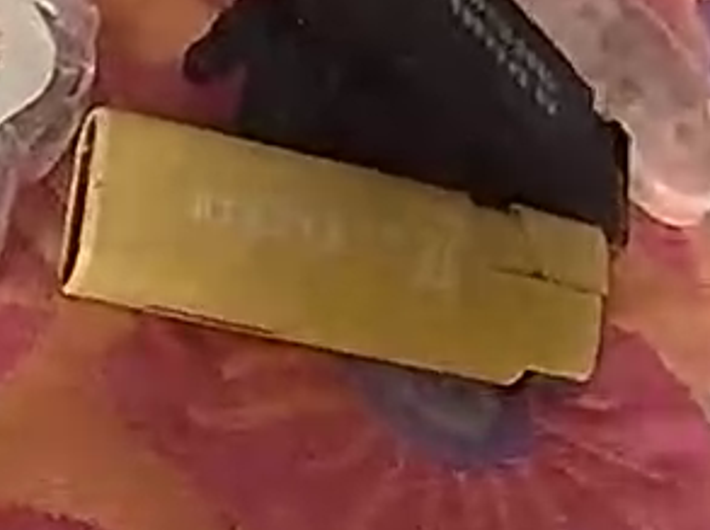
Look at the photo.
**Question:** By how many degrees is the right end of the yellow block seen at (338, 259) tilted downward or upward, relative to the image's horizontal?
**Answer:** 13° down

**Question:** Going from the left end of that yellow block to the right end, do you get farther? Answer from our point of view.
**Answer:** yes

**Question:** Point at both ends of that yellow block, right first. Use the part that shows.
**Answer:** (604, 322) and (67, 198)

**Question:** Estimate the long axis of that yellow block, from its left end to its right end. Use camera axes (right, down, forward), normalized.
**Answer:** (0.89, 0.20, 0.42)

